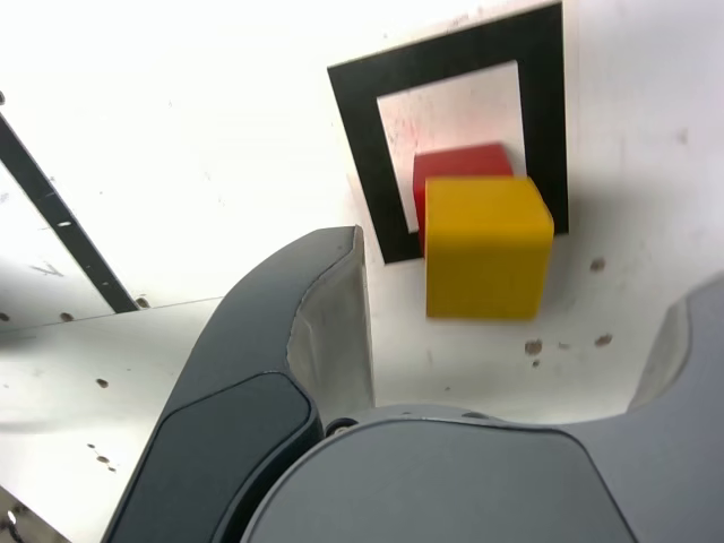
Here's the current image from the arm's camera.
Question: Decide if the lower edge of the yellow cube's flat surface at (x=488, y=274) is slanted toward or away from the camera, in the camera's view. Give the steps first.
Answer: Normal (right, down, forward): x=-0.14, y=0.54, z=-0.83
Result: away

